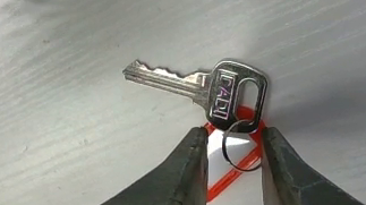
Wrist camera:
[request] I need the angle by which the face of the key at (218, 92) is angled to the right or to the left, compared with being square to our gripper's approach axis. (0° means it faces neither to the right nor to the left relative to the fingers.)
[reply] left by 20°
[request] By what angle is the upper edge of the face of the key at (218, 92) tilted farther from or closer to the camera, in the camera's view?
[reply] closer by 21°
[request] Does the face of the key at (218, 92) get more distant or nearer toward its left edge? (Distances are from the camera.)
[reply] more distant
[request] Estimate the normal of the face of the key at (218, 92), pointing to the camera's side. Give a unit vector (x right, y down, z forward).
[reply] [-0.40, 0.36, -0.84]
